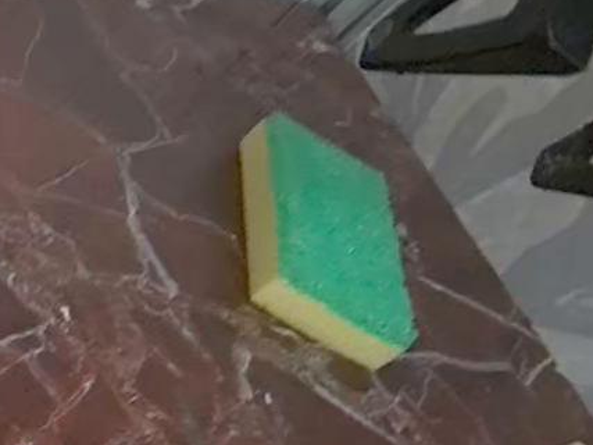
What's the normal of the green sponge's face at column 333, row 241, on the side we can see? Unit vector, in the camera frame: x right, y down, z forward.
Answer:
x=0.69, y=-0.59, z=-0.41
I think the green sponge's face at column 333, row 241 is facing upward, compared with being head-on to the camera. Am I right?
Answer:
yes
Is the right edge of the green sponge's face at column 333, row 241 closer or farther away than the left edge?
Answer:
farther away
